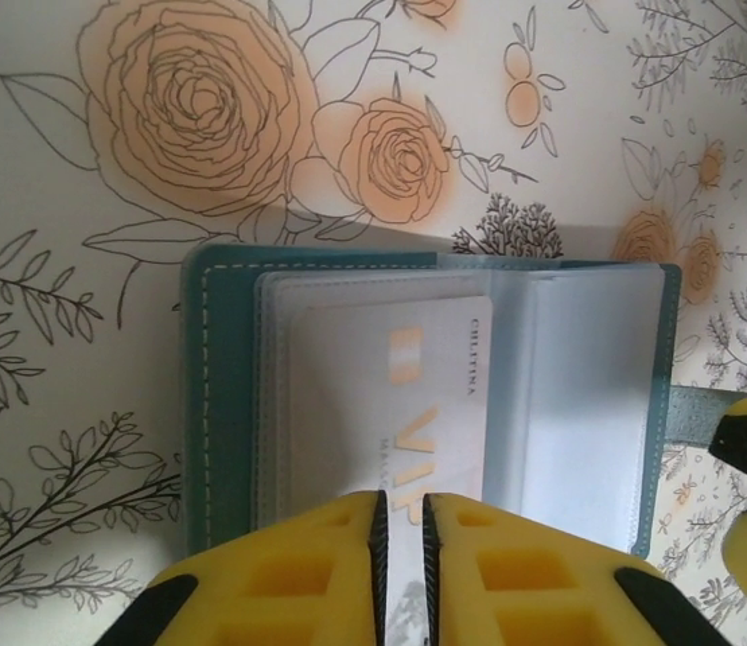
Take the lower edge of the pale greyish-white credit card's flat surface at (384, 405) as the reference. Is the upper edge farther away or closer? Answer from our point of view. closer
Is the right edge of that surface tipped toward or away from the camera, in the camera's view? away
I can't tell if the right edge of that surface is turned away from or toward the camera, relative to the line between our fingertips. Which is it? away
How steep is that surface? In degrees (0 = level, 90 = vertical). 3°
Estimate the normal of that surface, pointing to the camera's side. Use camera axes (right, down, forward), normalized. [0.58, 0.14, -0.80]
